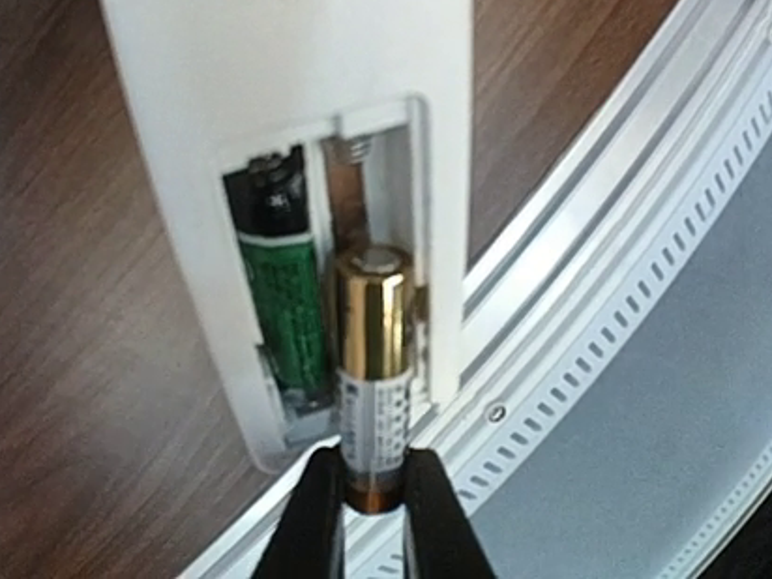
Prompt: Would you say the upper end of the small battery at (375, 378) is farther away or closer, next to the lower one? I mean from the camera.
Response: Closer.

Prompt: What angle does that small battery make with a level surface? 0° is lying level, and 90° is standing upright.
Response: 2 degrees.

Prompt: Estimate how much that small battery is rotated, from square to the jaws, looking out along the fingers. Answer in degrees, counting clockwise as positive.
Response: -2

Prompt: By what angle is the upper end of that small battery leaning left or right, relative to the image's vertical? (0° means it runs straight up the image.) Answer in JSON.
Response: {"direction": "left", "degrees": 2}

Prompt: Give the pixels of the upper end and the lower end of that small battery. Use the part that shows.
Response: (371, 244) and (379, 512)

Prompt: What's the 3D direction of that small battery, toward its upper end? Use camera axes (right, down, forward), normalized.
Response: (-0.02, -0.86, -0.51)

